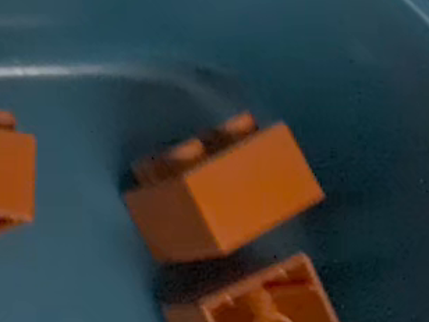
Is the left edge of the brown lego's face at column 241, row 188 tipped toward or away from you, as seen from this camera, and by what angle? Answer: 32° toward
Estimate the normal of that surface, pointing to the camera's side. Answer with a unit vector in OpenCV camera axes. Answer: (0.51, -0.14, -0.85)
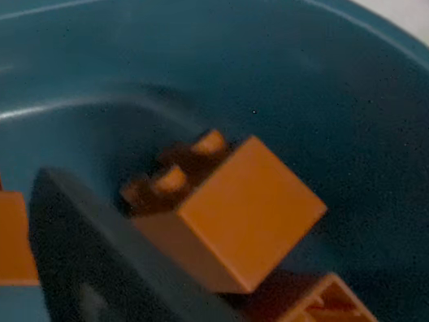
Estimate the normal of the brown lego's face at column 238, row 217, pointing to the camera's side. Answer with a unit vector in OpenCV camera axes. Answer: (0.49, -0.20, -0.85)
